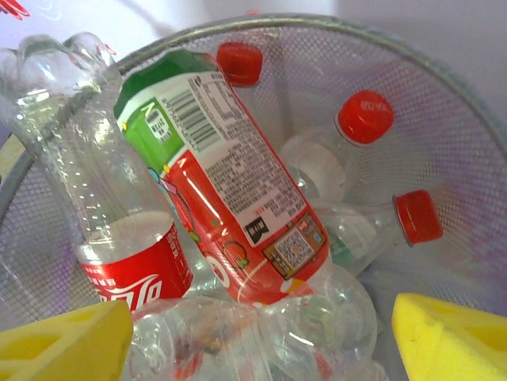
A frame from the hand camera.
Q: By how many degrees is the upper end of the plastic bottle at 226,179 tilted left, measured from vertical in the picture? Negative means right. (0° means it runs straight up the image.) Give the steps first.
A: Ends: upper 155,60; lower 293,291
Result: 31
